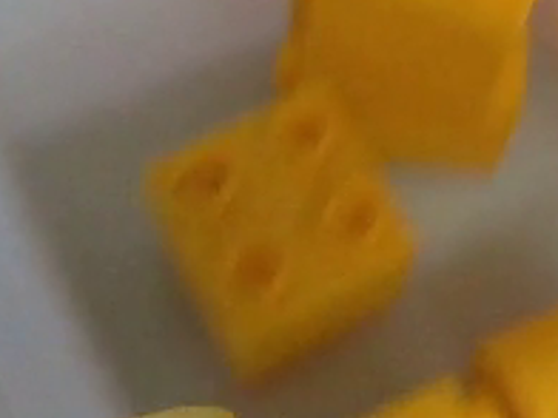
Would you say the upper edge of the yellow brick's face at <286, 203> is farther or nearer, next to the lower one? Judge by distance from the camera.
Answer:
Farther.
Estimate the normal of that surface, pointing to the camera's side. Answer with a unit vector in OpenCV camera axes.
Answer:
x=0.06, y=-0.29, z=-0.95
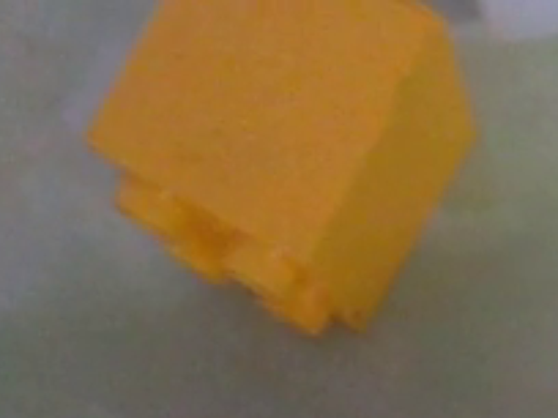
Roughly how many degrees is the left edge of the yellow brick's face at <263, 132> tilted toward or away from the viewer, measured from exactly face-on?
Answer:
18° away from the viewer.
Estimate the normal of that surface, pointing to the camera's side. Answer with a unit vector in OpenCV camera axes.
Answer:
x=-0.28, y=-0.35, z=-0.90
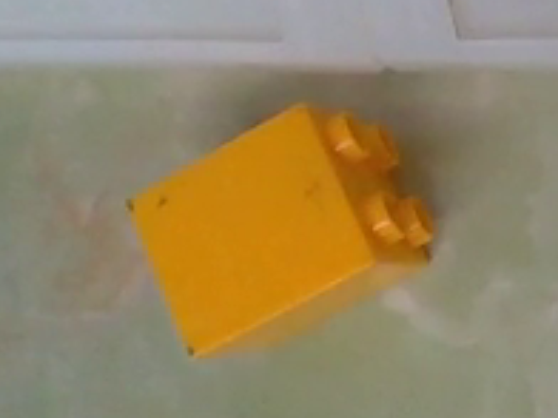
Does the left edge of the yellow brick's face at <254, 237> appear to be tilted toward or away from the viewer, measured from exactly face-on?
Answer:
Away from the viewer.
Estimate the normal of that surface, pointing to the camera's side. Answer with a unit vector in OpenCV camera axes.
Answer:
x=-0.42, y=-0.05, z=-0.91
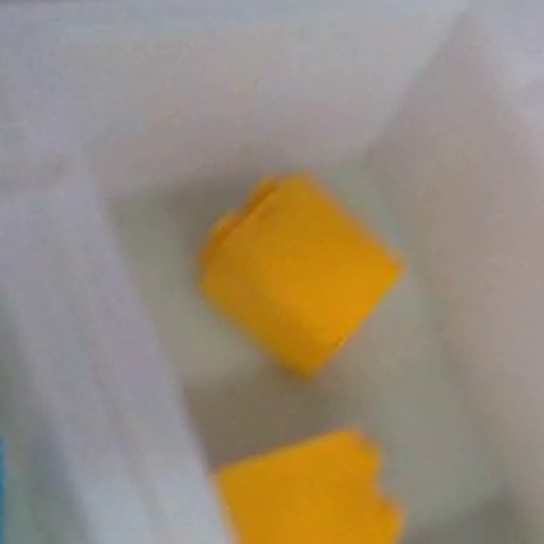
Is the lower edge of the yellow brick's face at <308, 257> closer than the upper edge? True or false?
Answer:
True.
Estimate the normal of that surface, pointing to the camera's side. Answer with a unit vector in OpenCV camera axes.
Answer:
x=0.23, y=-0.35, z=-0.91
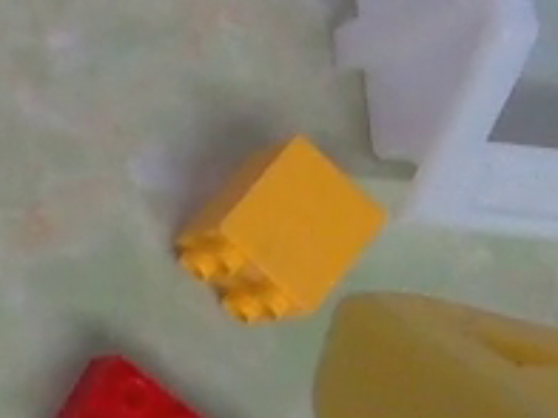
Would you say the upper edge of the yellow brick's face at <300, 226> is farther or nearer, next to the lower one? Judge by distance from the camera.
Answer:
Farther.
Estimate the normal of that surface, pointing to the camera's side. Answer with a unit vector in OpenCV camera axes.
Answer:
x=0.44, y=-0.18, z=-0.88
